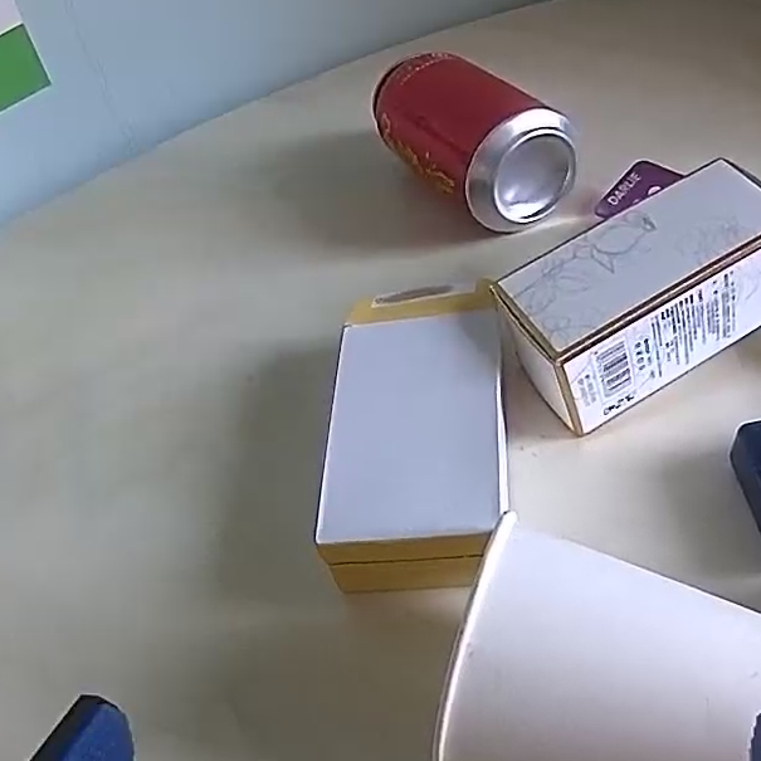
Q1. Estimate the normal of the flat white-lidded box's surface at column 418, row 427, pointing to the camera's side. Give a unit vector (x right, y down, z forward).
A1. [-0.25, -0.63, -0.73]

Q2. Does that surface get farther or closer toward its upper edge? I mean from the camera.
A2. farther

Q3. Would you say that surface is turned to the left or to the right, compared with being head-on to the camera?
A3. left

